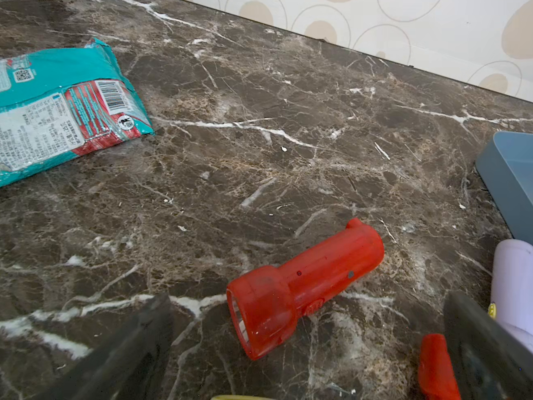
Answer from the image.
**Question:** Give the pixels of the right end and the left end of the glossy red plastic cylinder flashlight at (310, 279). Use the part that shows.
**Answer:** (379, 235) and (234, 328)

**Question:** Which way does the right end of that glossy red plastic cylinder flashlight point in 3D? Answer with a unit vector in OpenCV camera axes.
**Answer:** x=0.87, y=-0.31, z=0.39

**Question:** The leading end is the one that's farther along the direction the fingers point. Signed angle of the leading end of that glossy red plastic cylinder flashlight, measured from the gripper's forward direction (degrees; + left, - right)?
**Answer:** -53

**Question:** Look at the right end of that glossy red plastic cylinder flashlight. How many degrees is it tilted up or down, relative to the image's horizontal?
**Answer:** Up by 33 degrees.

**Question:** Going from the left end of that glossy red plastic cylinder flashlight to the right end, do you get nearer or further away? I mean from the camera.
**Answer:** Further away.

